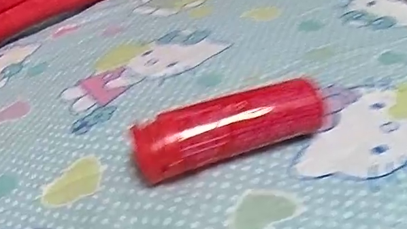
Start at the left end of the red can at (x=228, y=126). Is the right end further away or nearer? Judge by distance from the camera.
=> Further away
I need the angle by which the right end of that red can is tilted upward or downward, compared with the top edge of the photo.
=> 18 degrees upward
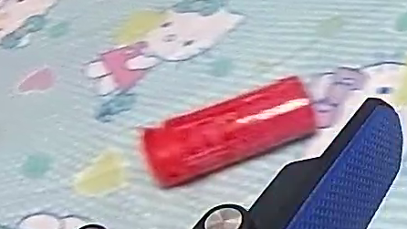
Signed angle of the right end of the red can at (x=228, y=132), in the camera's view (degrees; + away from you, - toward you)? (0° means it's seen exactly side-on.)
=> -3
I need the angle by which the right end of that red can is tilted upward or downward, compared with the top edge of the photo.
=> 20 degrees upward
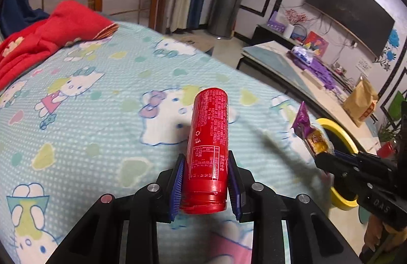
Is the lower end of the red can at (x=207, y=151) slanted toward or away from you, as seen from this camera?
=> Toward me
